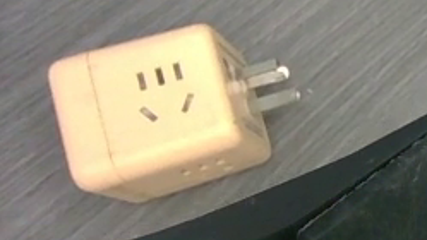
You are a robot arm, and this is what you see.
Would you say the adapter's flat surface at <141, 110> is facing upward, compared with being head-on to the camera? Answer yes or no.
yes
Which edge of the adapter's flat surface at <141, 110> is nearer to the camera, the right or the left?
right
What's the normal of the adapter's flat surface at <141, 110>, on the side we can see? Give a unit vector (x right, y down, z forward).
x=-0.28, y=-0.19, z=-0.94
